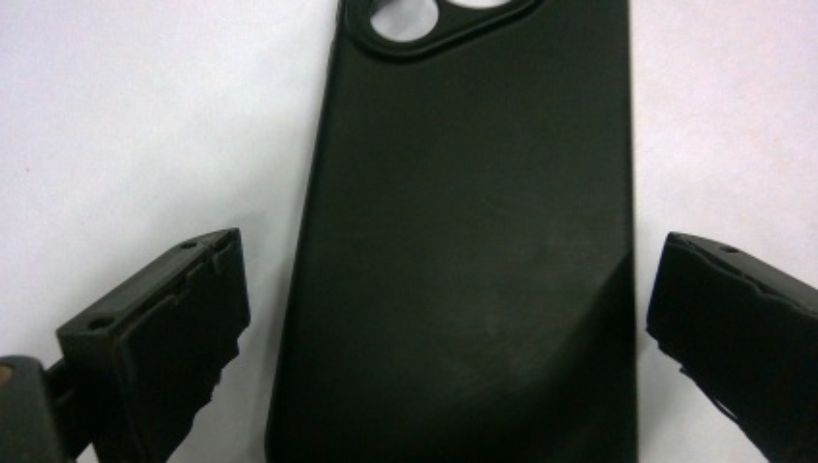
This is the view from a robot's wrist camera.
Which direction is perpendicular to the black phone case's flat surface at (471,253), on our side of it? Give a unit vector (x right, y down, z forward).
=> (-0.01, -0.22, -0.97)
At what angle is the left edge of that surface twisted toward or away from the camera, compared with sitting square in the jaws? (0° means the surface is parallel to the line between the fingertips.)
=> 0°
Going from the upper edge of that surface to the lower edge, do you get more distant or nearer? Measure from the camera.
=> nearer
